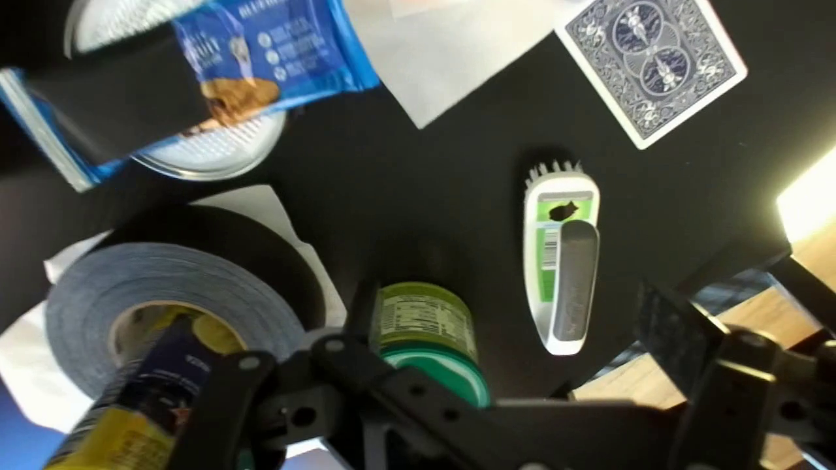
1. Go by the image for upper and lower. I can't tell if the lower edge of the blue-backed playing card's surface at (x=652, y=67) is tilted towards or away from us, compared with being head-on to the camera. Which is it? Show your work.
Normal (right, down, forward): x=-0.01, y=0.49, z=-0.87
Result: Away.
